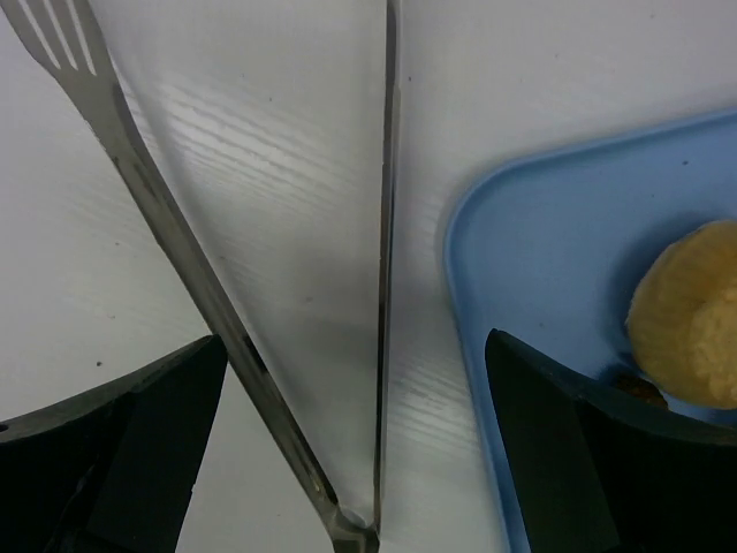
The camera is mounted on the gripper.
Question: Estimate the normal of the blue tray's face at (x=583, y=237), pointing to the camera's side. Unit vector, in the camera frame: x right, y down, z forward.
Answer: [-0.07, 0.20, -0.98]

